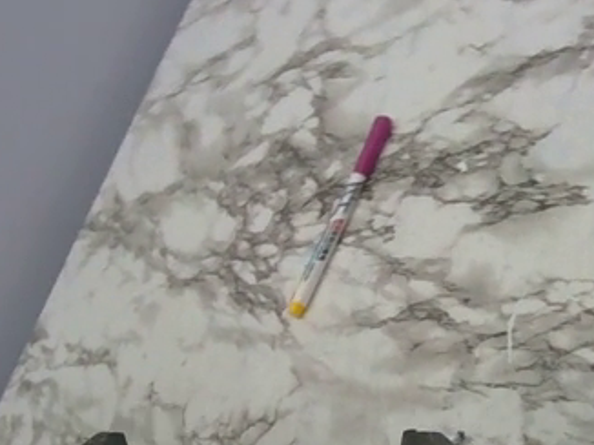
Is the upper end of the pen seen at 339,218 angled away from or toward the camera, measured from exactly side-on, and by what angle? 12° away.
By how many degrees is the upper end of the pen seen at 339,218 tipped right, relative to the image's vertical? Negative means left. 26
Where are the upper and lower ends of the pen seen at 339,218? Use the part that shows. 388,118 and 292,315
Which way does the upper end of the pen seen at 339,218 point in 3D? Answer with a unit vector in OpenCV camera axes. [0.44, -0.88, 0.18]
